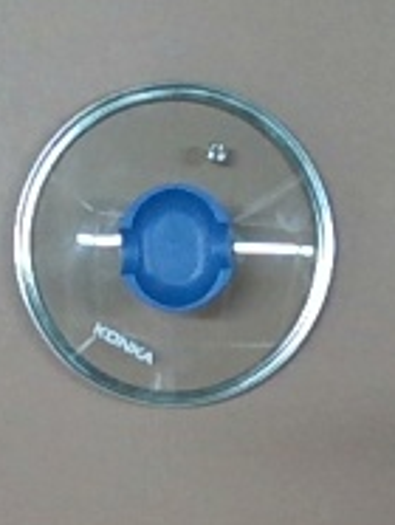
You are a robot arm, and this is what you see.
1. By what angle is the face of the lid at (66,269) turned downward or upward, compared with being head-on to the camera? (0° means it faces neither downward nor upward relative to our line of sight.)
0°
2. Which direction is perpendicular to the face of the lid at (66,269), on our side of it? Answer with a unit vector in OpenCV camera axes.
x=0.04, y=-0.01, z=-1.00
